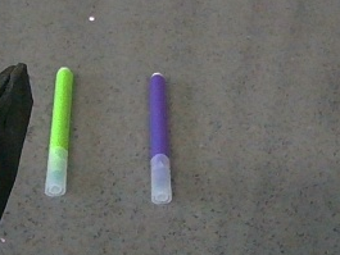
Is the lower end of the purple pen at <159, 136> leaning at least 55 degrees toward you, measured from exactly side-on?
no
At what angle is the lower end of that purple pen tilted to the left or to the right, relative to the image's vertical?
to the right by 2 degrees
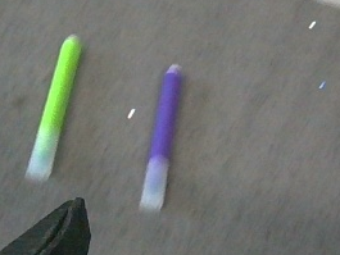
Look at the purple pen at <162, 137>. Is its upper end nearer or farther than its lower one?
farther
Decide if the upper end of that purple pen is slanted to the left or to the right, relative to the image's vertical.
to the right
